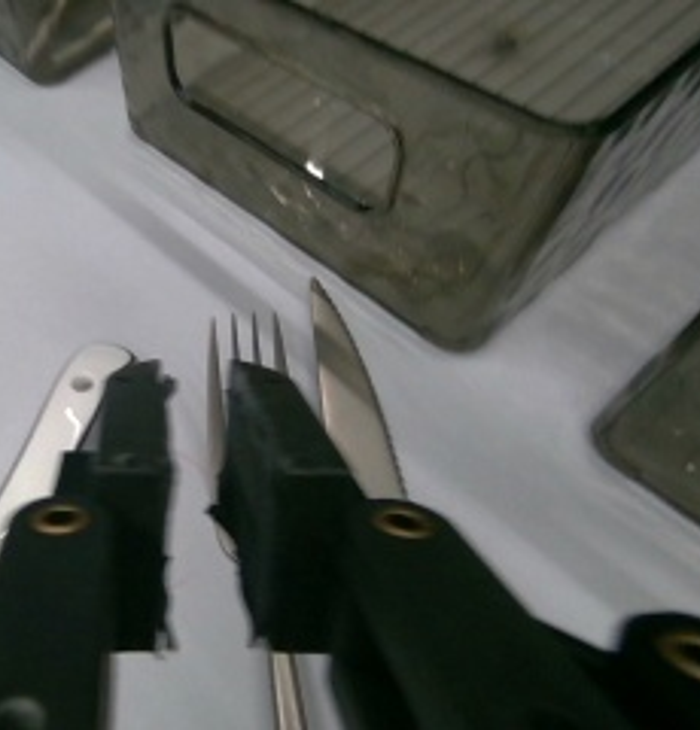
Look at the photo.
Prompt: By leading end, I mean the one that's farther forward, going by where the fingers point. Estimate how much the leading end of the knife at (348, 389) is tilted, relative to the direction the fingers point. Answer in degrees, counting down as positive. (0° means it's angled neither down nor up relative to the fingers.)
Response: -39

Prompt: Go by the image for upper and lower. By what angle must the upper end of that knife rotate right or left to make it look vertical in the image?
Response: turn it right by 18 degrees

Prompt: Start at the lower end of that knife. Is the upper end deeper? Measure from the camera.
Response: yes

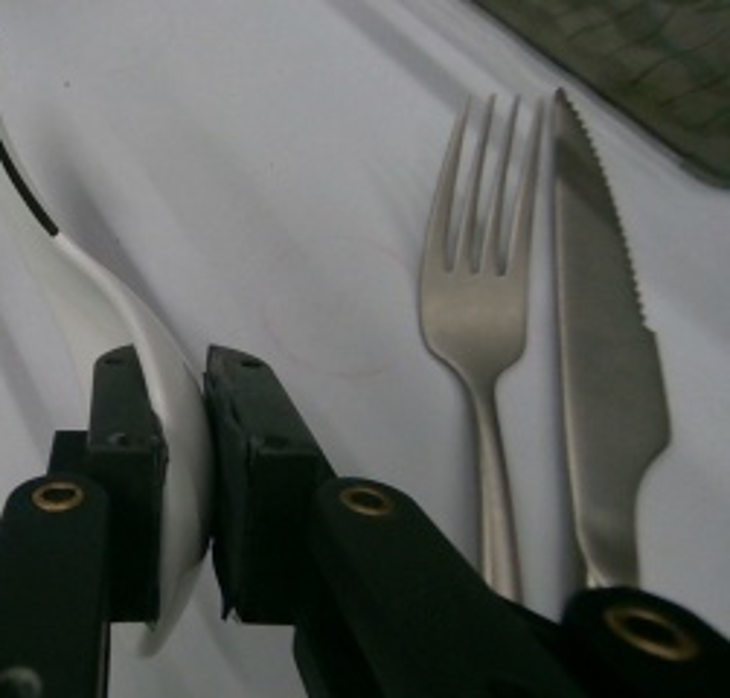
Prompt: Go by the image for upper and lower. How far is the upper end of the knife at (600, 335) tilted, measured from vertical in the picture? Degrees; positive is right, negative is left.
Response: -6

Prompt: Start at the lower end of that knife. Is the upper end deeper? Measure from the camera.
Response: yes

